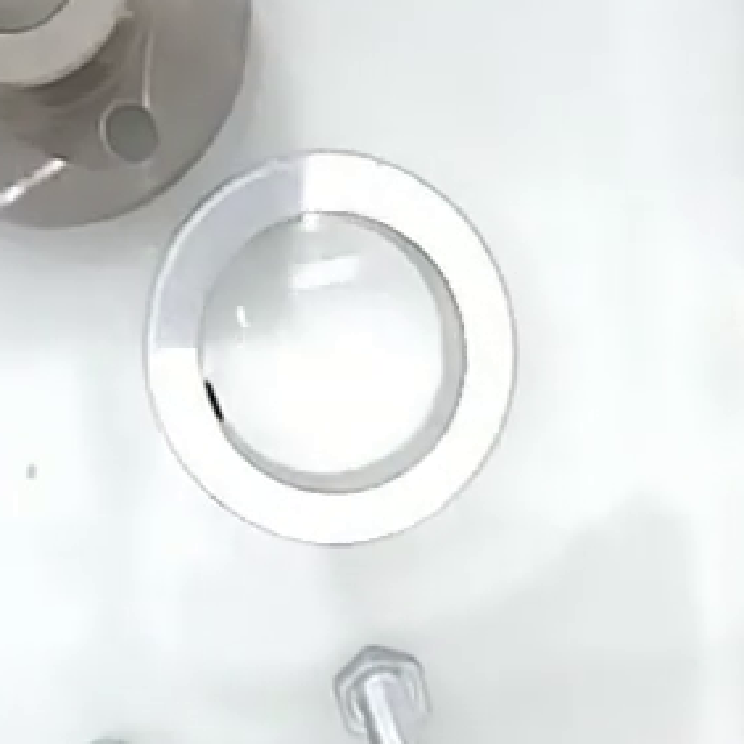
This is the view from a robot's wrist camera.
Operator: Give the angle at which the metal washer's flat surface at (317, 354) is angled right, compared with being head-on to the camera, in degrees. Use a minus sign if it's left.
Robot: 2
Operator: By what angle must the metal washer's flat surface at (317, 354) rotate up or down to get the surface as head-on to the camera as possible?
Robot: Turn it 2° up
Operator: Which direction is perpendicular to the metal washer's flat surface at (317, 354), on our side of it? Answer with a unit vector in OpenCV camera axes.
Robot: x=0.08, y=0.05, z=-1.00
